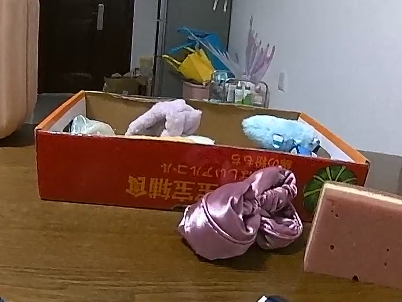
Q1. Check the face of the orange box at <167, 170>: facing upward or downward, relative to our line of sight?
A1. Down

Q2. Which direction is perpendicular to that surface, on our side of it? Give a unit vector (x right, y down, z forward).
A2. [0.08, 0.35, -0.93]

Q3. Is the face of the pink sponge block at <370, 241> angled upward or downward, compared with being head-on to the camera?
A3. Down

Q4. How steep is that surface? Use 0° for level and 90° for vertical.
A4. 89°

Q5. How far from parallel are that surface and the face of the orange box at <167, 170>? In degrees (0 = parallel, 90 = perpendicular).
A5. 16°

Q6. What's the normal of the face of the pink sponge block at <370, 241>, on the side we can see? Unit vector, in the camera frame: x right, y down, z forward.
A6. [-0.18, 0.26, -0.95]

